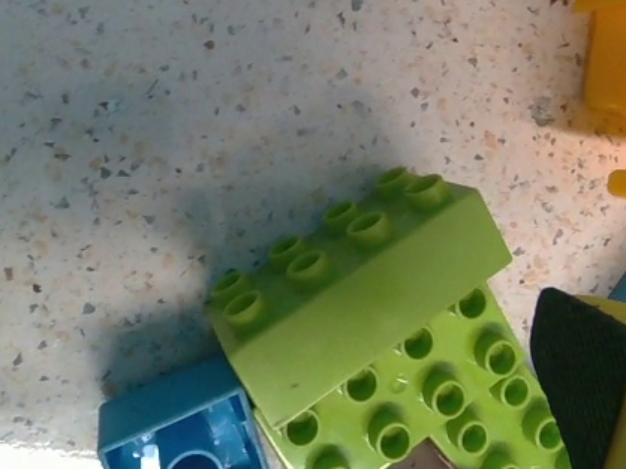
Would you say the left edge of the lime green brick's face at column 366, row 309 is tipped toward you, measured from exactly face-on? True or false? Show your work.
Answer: Normal (right, down, forward): (0.32, 0.18, -0.93)
Result: True.
